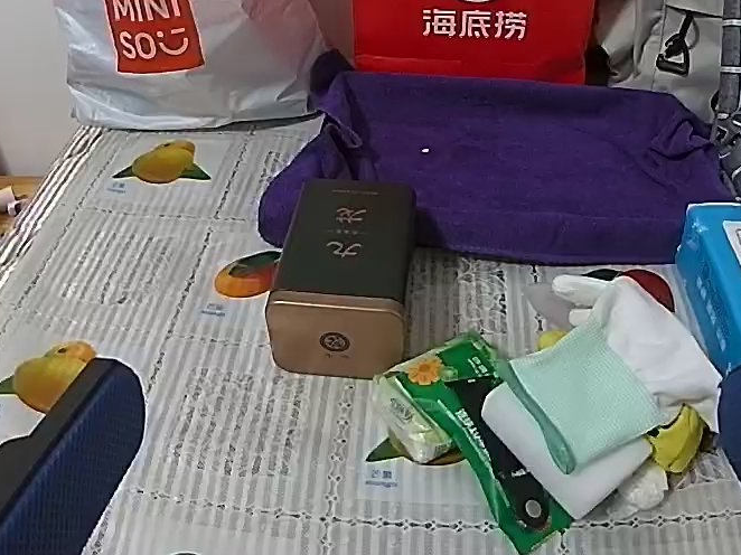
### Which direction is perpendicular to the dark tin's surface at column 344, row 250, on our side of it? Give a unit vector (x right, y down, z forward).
x=-0.02, y=-0.71, z=-0.70

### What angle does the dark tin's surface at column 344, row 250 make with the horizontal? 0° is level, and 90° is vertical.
0 degrees.

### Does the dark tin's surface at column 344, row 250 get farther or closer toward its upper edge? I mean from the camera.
Farther.

